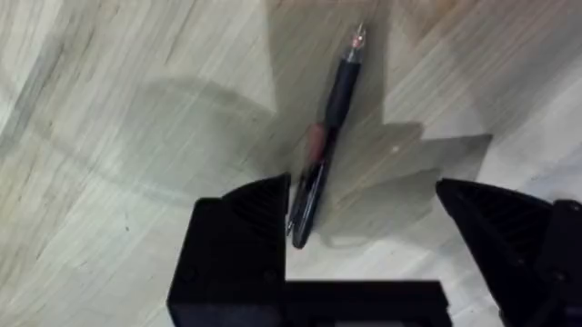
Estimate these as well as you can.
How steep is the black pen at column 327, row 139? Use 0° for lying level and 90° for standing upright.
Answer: 0 degrees
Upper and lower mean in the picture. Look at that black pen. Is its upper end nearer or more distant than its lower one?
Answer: Nearer
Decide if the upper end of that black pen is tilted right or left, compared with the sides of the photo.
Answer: Right
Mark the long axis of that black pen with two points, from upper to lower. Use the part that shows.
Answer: column 364, row 24 and column 292, row 246
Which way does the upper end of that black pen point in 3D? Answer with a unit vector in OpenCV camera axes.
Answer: [0.23, -0.84, -0.48]
